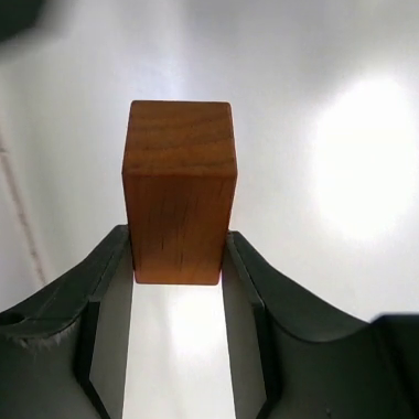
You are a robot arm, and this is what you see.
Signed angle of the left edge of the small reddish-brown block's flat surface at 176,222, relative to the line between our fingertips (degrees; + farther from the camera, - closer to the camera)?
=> 2
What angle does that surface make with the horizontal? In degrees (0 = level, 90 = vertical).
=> 25°
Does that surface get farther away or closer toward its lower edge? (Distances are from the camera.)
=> farther away
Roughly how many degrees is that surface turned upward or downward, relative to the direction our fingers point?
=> up by 2°
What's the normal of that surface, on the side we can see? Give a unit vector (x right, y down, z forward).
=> (0.00, 0.78, -0.63)
